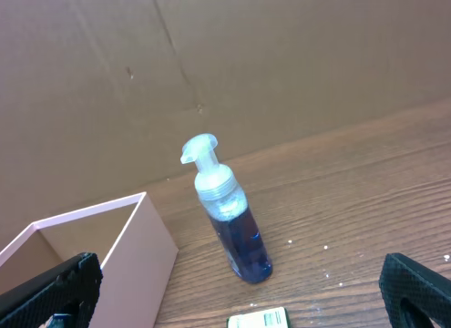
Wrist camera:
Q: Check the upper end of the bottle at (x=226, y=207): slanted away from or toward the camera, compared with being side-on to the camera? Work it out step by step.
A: Ends: upper (x=195, y=136); lower (x=260, y=281)
Axis, lower to upper (right, down, forward): x=-0.39, y=-0.90, z=-0.22
Result: toward
